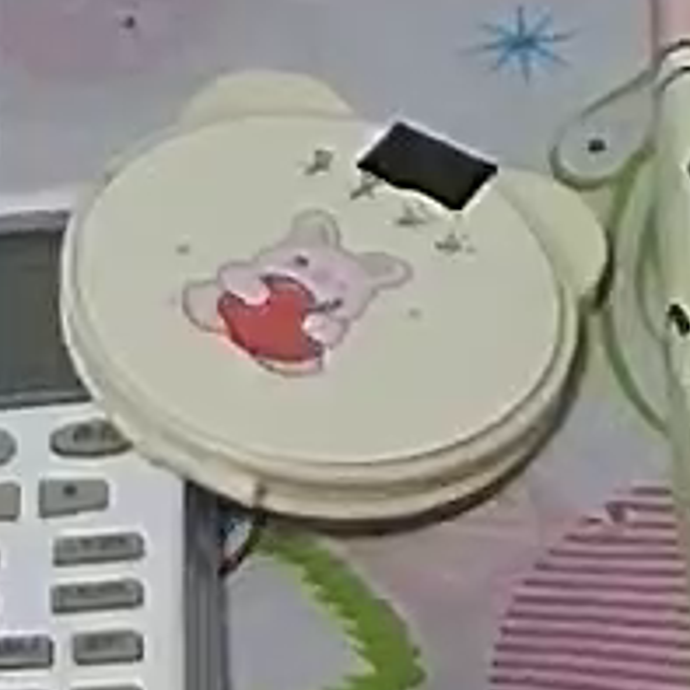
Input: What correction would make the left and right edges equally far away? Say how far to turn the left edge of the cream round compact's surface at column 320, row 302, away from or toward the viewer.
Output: Turn it 6 degrees away from the viewer.
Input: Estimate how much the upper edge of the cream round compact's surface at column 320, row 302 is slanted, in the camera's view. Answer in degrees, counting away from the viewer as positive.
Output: 43
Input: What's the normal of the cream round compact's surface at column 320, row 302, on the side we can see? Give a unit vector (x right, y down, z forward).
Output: (0.09, -0.66, -0.75)
